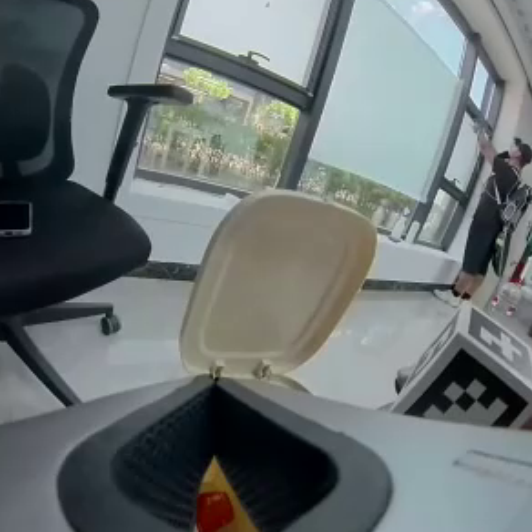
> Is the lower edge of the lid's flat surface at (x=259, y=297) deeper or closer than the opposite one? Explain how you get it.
Normal (right, down, forward): (0.38, 0.55, -0.74)
Result: deeper
